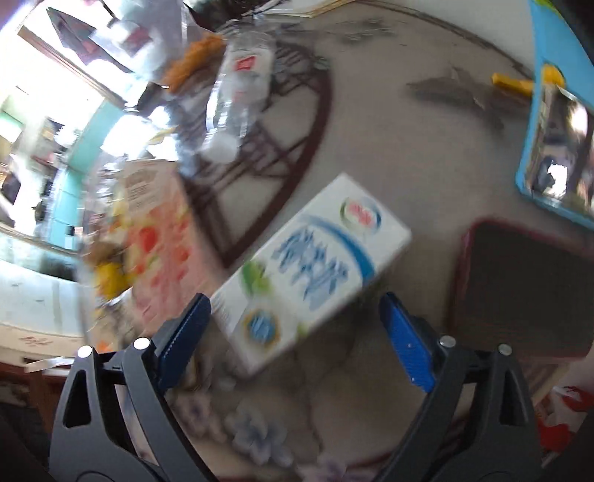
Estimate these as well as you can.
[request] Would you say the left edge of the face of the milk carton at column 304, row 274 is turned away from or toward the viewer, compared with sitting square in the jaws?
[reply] away
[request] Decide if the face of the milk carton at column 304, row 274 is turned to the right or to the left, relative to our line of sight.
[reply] left
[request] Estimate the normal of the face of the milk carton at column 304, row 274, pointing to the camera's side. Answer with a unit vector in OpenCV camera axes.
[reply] x=-0.33, y=-0.24, z=-0.91
